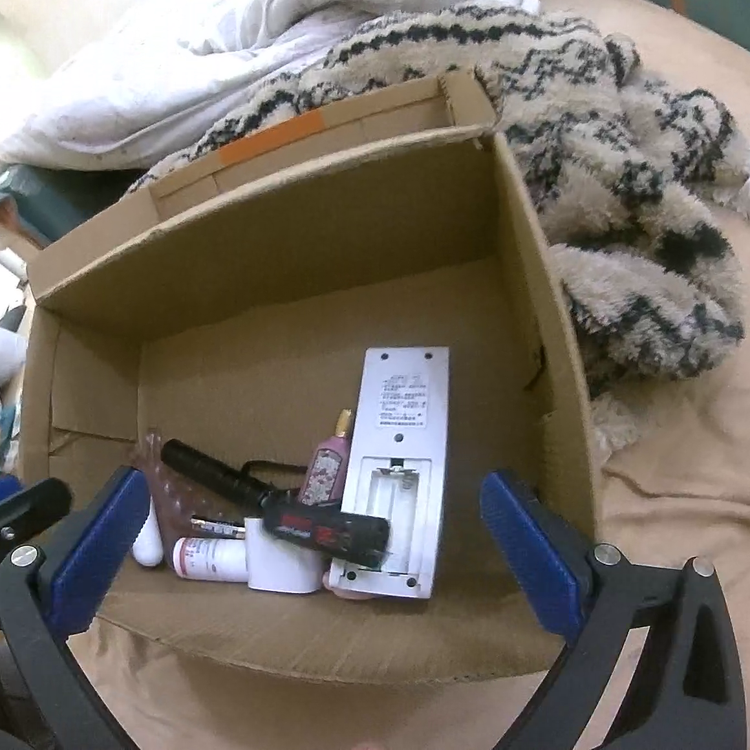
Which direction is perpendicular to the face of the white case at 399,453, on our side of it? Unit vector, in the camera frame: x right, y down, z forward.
x=-0.22, y=-0.47, z=-0.86
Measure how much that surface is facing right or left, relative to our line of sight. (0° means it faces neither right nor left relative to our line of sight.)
9° left
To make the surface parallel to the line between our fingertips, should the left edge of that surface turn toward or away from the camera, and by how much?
Turn it 20° toward the camera
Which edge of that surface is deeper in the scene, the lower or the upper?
Upper
